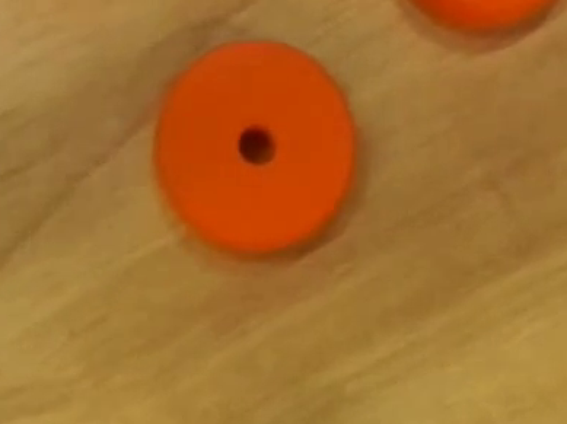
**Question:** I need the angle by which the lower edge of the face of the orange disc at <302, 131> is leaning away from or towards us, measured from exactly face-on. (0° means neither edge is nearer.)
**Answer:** 11 degrees towards

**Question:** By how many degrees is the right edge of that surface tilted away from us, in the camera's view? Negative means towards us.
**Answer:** 8

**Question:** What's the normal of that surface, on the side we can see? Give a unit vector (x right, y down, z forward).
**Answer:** x=0.12, y=-0.13, z=-0.99

